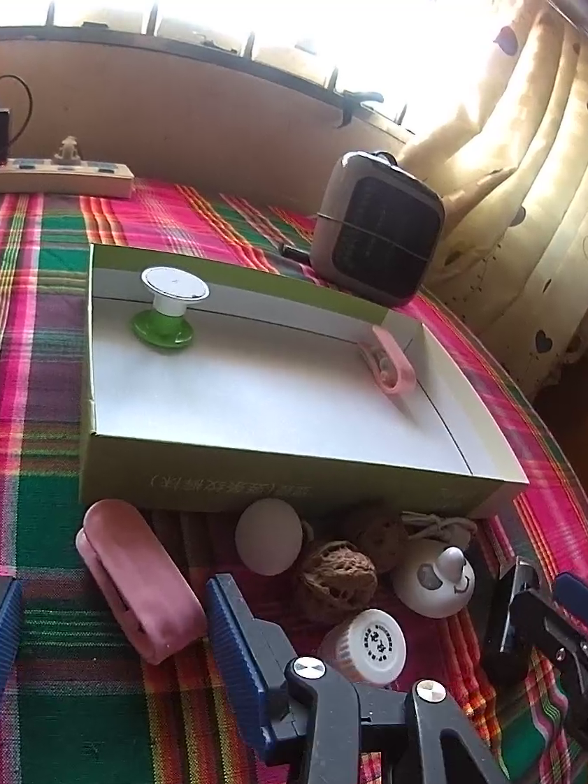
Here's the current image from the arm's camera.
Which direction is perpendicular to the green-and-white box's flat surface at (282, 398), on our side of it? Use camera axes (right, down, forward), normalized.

x=0.43, y=-0.72, z=-0.54

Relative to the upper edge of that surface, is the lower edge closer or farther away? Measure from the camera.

Closer.

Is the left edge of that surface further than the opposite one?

Nope.

